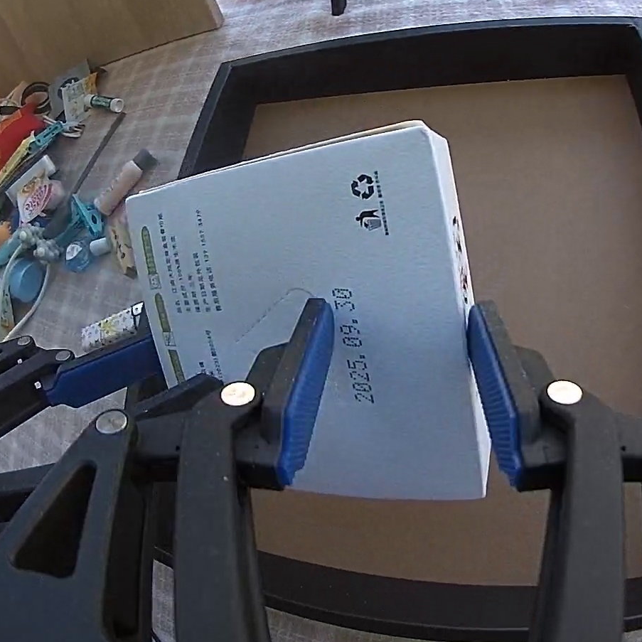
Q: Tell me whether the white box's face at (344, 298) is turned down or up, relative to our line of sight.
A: Down.
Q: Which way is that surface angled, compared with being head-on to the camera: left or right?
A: Left.
